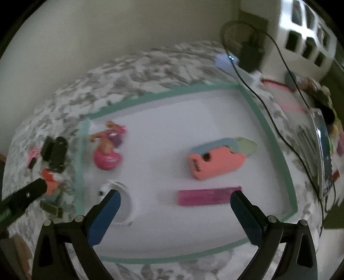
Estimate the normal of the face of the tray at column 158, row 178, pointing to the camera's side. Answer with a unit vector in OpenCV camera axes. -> x=-0.11, y=-0.47, z=-0.87
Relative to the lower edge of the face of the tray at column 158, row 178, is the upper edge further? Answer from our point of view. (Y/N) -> Y
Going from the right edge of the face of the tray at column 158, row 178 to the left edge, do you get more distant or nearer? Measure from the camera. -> more distant
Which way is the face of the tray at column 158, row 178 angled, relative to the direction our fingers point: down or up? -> up
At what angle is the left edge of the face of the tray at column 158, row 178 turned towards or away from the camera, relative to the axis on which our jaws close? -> 6 deg away
